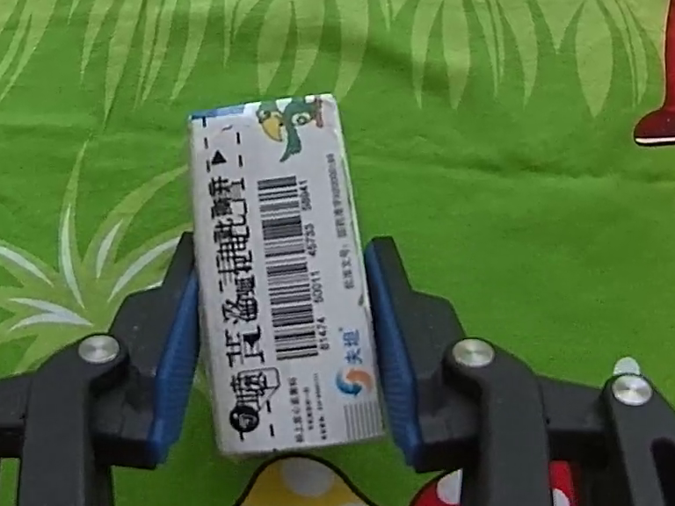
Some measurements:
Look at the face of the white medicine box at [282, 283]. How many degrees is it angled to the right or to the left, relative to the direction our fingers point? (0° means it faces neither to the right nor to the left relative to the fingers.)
6° to the left
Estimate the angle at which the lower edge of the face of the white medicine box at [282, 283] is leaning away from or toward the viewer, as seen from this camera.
5° toward the viewer
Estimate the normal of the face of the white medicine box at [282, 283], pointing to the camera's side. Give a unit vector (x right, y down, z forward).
[0.01, -0.15, -0.99]
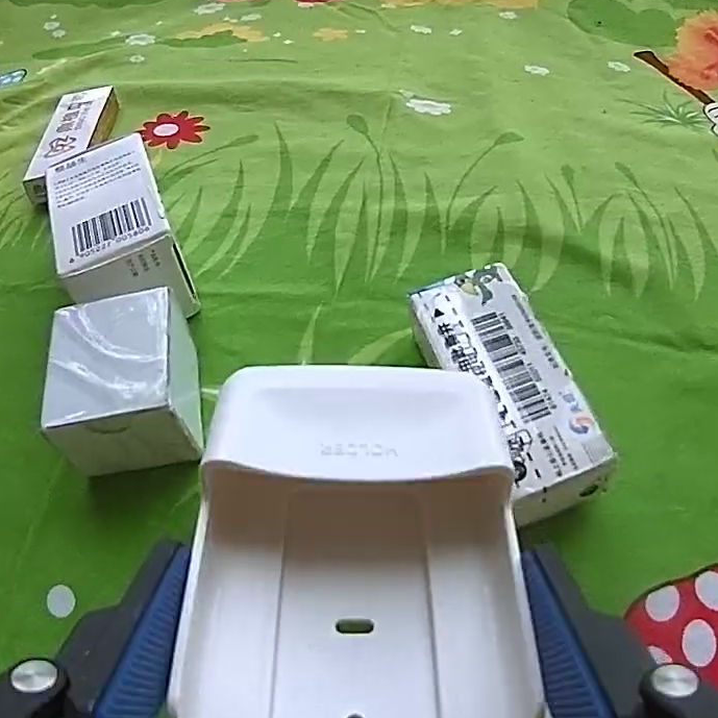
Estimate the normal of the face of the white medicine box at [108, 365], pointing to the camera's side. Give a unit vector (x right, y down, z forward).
[-0.07, -0.55, -0.83]
